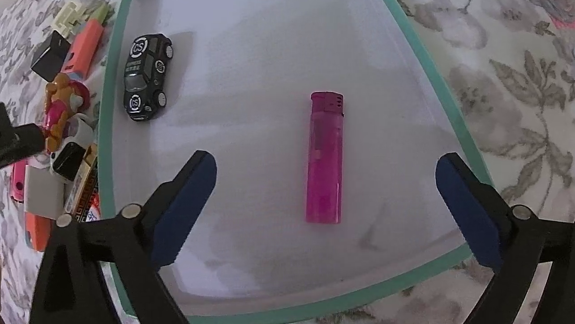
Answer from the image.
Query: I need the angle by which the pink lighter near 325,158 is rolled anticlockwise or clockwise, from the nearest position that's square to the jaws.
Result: Clockwise by 2 degrees.
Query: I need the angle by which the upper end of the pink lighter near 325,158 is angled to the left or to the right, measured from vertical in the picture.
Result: Right by 2 degrees.
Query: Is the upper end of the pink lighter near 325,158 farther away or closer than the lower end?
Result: Farther away.
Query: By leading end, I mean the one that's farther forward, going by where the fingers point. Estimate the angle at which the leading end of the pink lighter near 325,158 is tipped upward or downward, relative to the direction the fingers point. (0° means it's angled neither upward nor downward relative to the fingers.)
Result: Up by 47 degrees.
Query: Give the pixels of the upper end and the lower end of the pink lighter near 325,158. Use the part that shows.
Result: 327,92 and 323,223
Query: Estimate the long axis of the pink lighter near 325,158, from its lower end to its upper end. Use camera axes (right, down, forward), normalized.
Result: [0.07, -0.98, 0.16]
